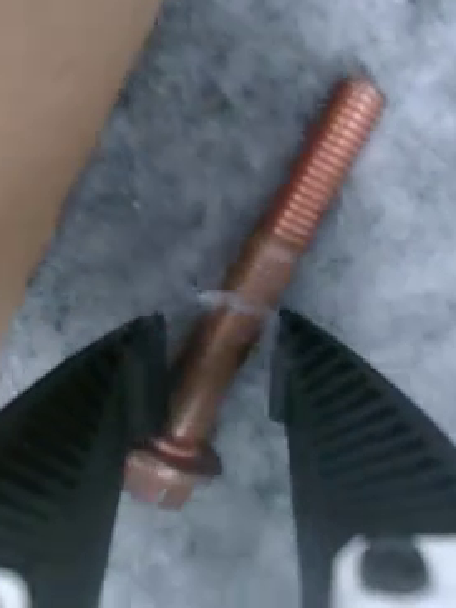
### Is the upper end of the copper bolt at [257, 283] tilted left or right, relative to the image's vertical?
right

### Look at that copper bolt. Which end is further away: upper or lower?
the lower end

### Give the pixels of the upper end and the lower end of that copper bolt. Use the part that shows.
[368, 78] and [142, 497]

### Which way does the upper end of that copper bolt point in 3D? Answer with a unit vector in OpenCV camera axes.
(0.47, -0.86, -0.18)

